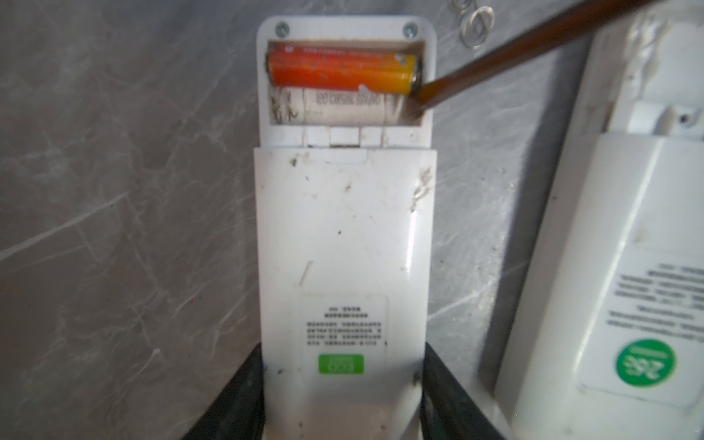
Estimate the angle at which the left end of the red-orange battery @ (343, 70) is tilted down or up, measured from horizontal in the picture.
up by 5 deg

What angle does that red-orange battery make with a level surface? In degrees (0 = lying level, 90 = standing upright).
6 deg

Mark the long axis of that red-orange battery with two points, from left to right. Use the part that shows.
(266, 63) and (420, 77)

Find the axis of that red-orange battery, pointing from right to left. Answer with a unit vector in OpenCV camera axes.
[-1.00, -0.09, -0.01]

